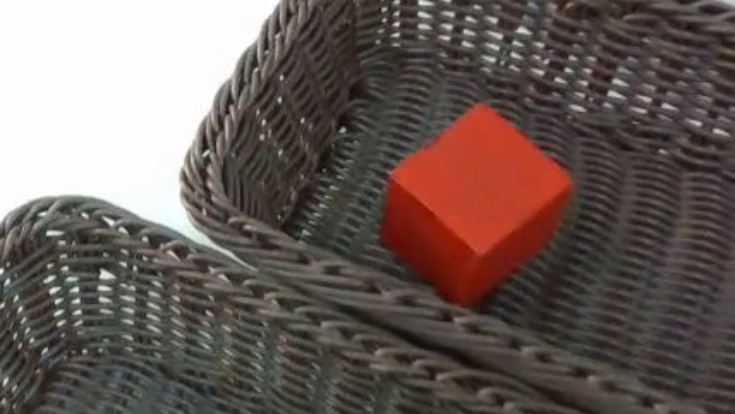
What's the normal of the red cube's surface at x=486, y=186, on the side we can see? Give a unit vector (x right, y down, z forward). (0.08, -0.54, -0.84)
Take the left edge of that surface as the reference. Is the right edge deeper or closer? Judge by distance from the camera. deeper
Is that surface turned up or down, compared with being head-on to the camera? up
